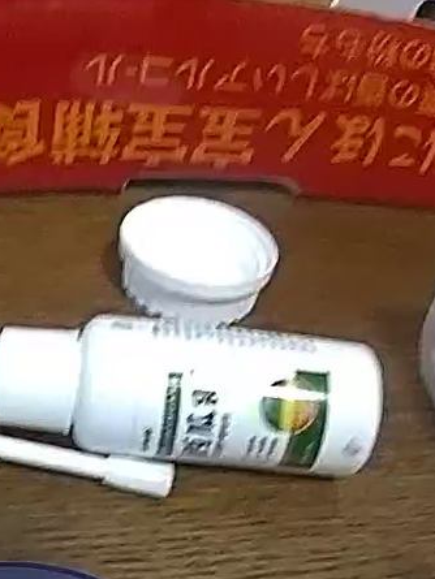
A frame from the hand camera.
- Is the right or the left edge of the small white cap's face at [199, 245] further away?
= the right edge
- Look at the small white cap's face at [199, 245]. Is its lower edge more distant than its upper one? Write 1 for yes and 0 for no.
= 0
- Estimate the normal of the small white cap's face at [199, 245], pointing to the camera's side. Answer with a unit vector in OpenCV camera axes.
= (0.20, -0.77, -0.61)
